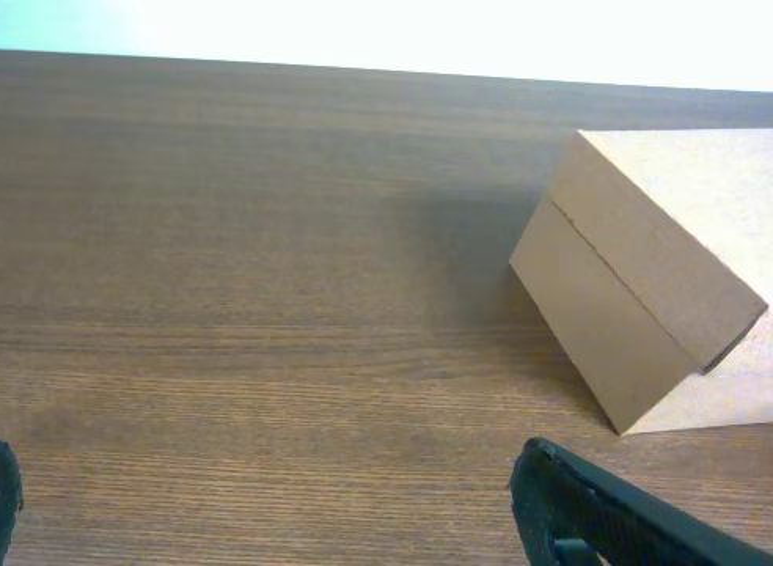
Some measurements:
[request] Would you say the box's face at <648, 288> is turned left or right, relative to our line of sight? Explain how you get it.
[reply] Normal (right, down, forward): (-0.94, 0.04, -0.33)
Result: Left
